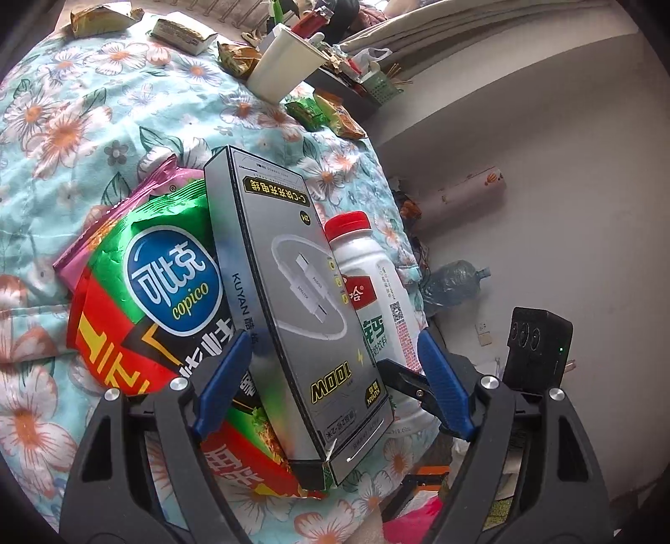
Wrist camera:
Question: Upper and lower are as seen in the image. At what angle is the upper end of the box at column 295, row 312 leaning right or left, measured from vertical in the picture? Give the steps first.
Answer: Ends: upper column 243, row 141; lower column 363, row 476
Result: 20° left

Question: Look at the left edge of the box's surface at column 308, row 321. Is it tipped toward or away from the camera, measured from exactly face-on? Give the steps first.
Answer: Normal (right, down, forward): x=0.78, y=-0.36, z=-0.52
Result: Toward the camera

